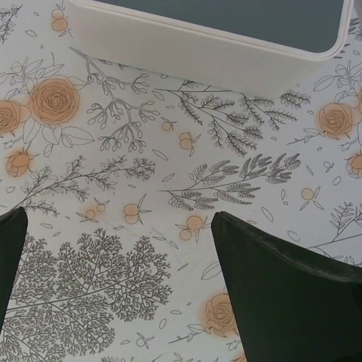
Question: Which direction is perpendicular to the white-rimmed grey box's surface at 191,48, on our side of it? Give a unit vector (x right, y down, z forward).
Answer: [-0.20, 0.96, -0.22]

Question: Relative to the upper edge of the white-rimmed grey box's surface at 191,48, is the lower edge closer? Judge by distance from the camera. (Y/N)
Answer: N

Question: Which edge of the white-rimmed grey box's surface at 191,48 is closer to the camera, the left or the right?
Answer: right

